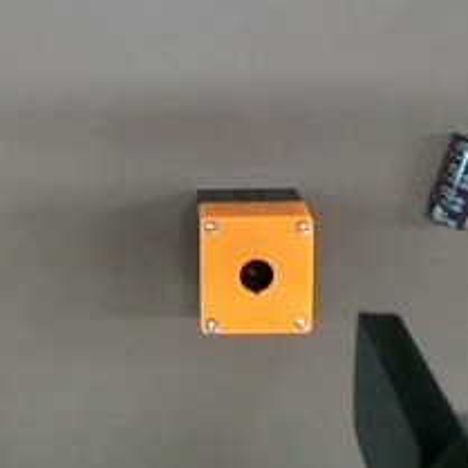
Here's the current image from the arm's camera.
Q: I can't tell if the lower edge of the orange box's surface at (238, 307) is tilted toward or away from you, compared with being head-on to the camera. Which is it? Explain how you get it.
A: Normal (right, down, forward): x=0.07, y=0.33, z=-0.94
Result: Away from me.
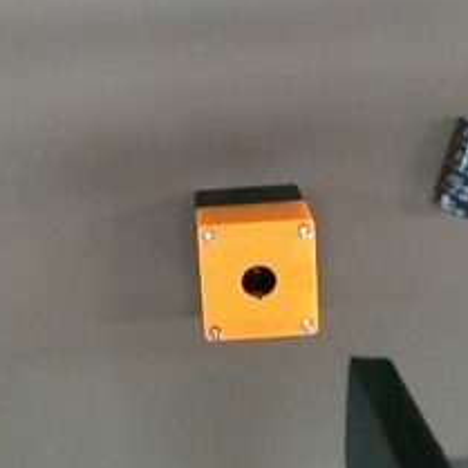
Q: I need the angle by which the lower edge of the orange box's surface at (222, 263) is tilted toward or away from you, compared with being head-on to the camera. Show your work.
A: Normal (right, down, forward): x=0.07, y=0.40, z=-0.91
Result: 26 deg away from me.
